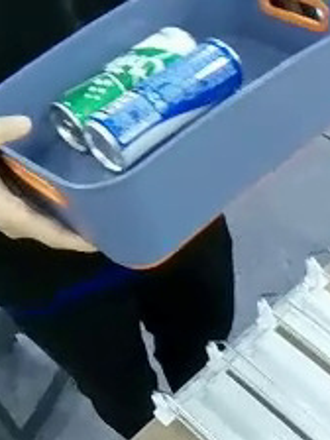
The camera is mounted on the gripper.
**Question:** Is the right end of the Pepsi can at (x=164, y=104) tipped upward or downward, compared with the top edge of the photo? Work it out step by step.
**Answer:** Ends: right (x=237, y=55); left (x=93, y=155)
Result: Up.

